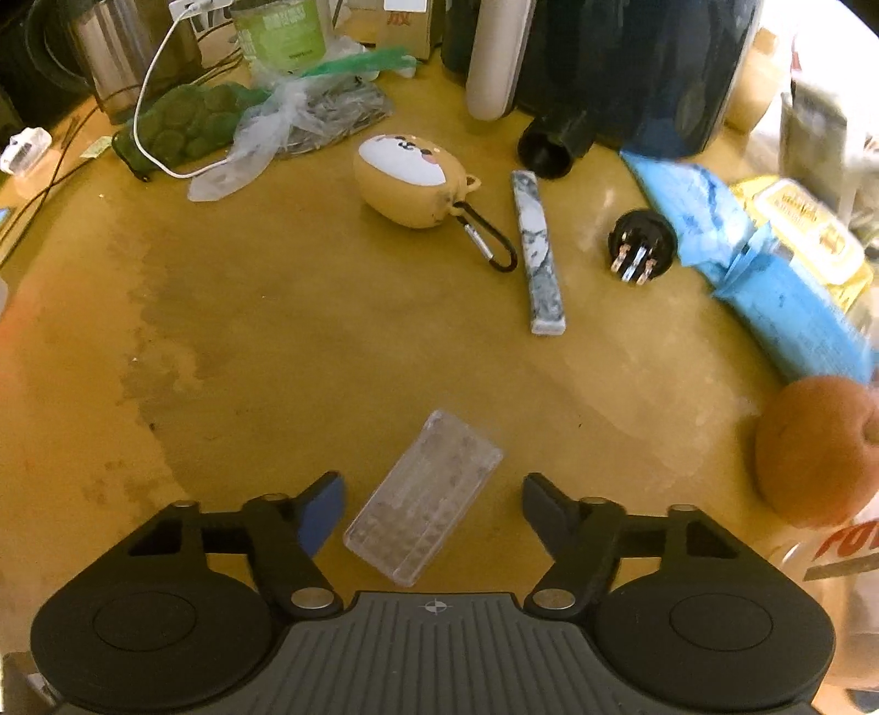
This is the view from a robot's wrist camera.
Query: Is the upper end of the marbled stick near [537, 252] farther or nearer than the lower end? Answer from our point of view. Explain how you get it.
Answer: Ends: upper [521, 169]; lower [550, 336]
Axis, lower to upper (right, down, forward): [0.01, -0.89, 0.46]
Result: farther
